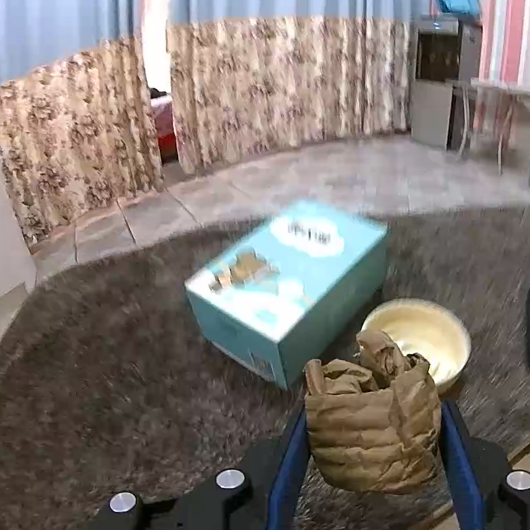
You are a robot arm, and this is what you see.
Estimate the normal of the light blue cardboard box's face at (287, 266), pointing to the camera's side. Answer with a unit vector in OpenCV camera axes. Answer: x=-0.11, y=-0.76, z=-0.64
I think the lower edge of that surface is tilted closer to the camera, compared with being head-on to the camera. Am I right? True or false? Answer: true
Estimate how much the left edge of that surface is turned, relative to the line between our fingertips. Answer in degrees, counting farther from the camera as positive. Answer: -5
